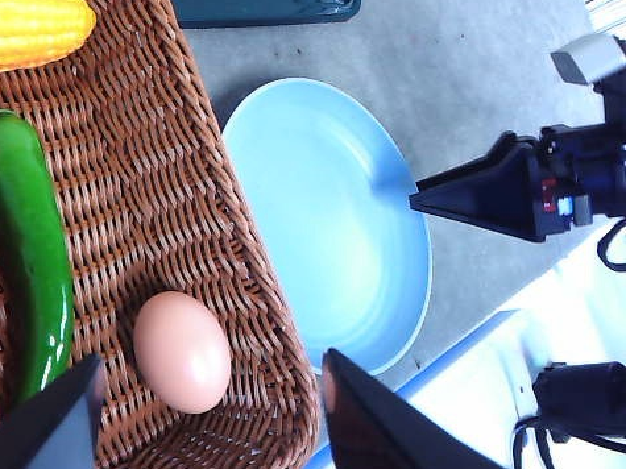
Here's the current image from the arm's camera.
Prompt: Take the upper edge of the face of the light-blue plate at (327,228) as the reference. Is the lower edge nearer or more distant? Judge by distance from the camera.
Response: nearer

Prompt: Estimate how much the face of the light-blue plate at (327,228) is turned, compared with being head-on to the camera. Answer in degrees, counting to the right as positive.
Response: 47

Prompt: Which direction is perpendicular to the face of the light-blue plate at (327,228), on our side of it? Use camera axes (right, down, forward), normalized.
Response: (0.70, -0.21, -0.69)

